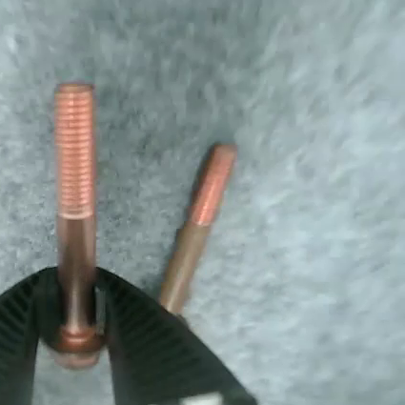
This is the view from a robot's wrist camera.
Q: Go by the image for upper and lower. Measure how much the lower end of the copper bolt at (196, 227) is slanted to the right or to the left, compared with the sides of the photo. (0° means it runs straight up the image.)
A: 20 degrees left
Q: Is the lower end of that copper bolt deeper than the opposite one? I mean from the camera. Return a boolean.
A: true
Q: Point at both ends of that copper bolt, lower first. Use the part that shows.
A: (166, 310) and (228, 144)
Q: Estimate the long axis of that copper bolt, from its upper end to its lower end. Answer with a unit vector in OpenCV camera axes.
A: (-0.33, 0.93, 0.18)
